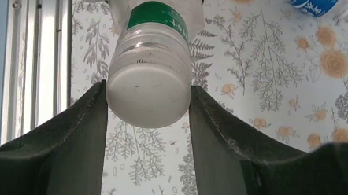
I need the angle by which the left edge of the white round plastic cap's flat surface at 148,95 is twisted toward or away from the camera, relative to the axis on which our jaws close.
2 deg away from the camera

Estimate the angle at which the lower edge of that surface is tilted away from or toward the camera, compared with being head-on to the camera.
37 deg away from the camera

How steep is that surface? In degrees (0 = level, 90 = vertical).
43 deg

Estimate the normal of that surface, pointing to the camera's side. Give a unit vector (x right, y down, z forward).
x=0.02, y=0.60, z=-0.80

